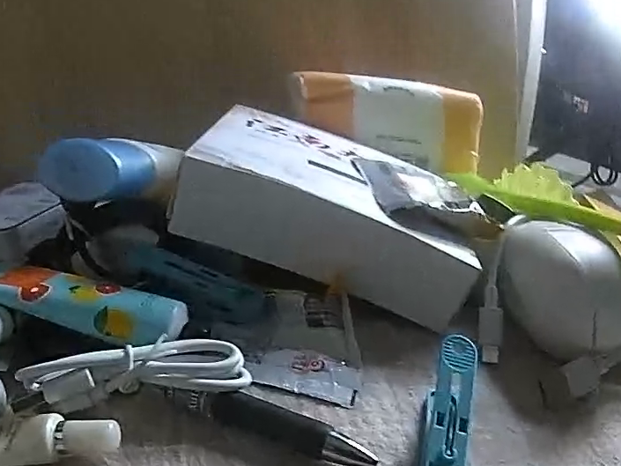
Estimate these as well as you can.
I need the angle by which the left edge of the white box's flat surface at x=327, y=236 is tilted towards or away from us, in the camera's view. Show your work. Normal (right, down, forward): (-0.06, 0.33, -0.94)
Result: 2 deg away
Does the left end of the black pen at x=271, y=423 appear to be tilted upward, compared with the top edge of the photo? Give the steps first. Ends: left x=163, y=387; right x=378, y=463
Result: yes
